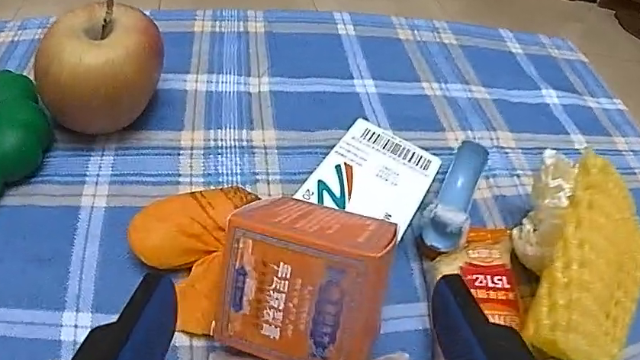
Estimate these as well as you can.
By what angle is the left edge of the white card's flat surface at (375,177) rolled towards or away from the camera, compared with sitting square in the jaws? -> 7 deg towards the camera.
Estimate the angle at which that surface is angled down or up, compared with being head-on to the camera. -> 43 deg up.
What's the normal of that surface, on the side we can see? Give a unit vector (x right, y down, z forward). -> [0.15, -0.65, -0.74]
